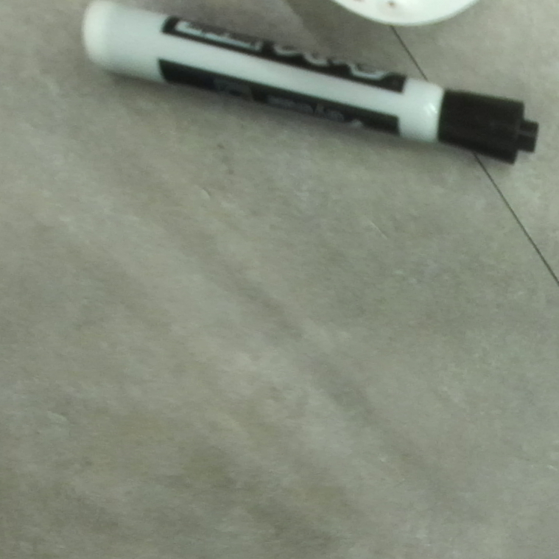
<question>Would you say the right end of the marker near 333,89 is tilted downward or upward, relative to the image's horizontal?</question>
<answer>Downward</answer>
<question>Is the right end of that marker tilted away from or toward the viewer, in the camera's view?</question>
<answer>Toward the viewer</answer>
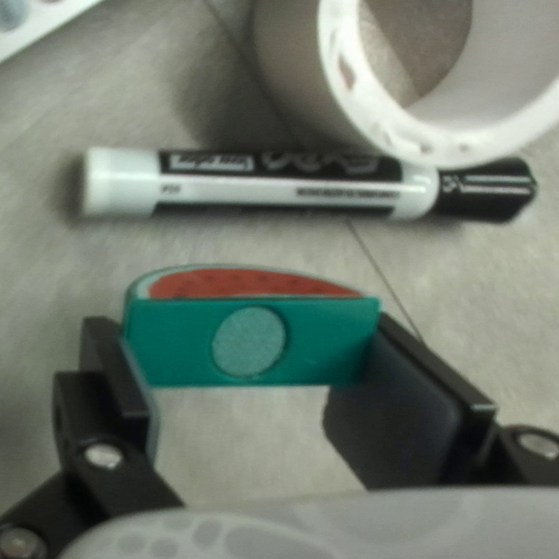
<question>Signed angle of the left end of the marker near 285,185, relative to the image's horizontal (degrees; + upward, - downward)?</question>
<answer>3</answer>
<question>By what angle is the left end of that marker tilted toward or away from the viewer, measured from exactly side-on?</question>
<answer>Toward the viewer by 21°</answer>
